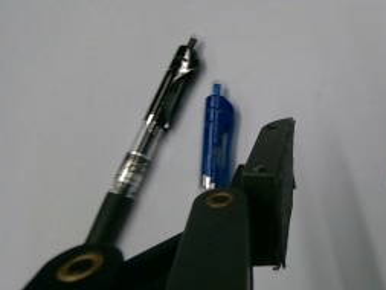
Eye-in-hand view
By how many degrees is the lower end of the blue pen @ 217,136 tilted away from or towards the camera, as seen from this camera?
18 degrees towards the camera
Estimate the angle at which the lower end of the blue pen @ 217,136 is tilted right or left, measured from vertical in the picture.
3 degrees left
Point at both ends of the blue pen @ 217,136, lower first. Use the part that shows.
214,189 and 220,83
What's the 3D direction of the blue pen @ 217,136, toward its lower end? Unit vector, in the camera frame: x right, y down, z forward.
(-0.06, 0.96, -0.28)
